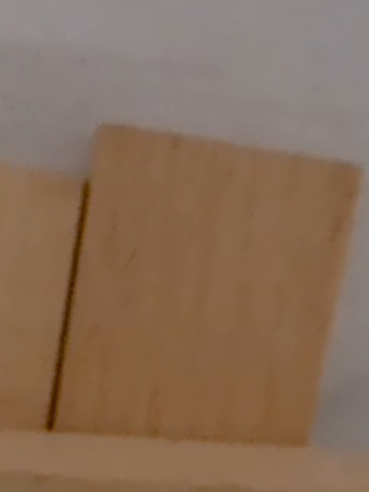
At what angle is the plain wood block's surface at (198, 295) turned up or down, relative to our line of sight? Down by 5 degrees.
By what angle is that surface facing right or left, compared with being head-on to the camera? Right by 8 degrees.
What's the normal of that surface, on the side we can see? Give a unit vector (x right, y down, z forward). [0.12, 0.05, -0.99]
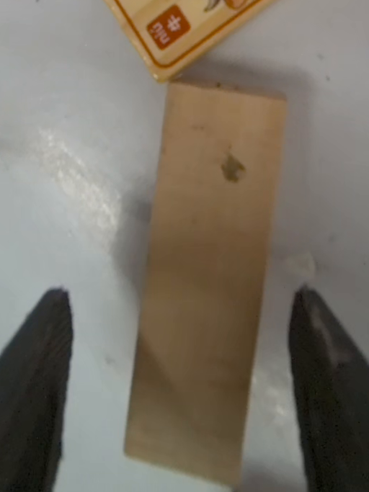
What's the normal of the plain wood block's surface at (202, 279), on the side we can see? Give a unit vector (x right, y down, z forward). [-0.15, 0.37, -0.92]
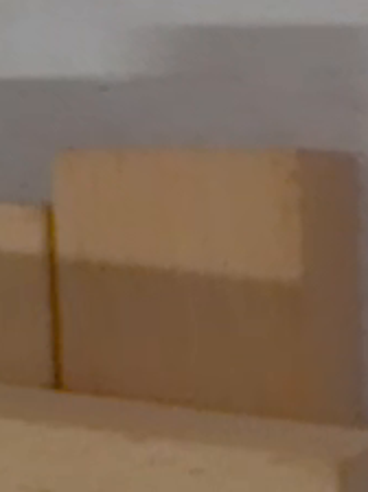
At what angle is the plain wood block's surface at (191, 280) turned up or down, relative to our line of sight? Down by 3 degrees.
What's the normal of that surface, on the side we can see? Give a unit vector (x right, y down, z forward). [-0.45, 0.02, -0.89]
